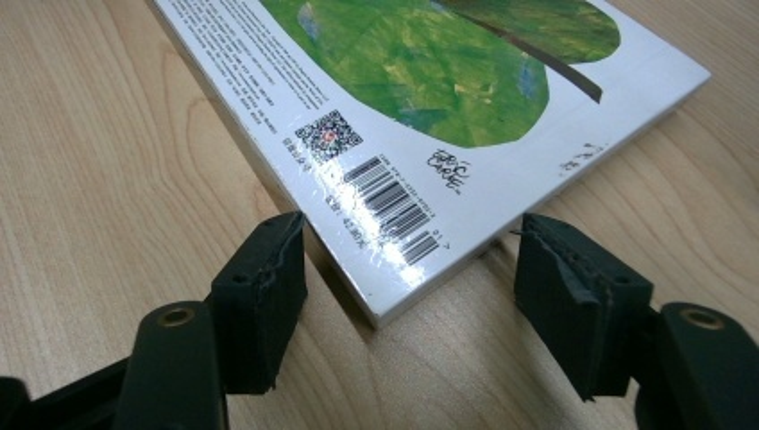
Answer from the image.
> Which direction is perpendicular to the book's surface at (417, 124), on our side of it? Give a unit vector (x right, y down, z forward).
x=-0.01, y=-0.40, z=-0.92
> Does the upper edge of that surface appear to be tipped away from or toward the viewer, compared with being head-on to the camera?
away from the viewer
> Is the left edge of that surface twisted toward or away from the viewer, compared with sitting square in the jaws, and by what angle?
1° away from the viewer
